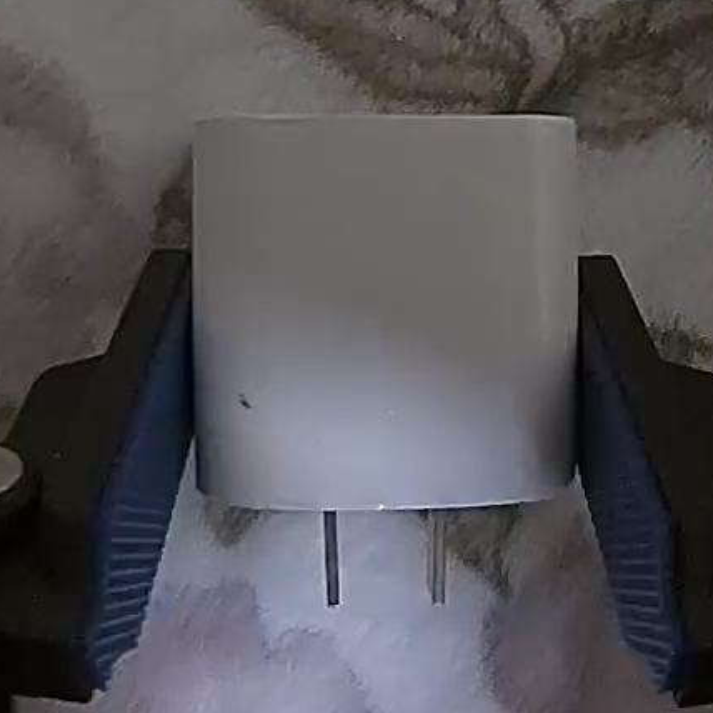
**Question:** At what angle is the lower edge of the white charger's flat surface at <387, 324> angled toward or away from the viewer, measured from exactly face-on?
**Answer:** away by 6 degrees

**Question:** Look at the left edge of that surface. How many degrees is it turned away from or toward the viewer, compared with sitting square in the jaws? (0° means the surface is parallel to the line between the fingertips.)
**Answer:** away by 1 degree

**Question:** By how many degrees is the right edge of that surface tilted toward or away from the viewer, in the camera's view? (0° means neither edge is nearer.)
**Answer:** 0 degrees

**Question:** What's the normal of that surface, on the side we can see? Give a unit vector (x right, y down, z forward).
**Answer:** (-0.02, 0.14, -0.99)

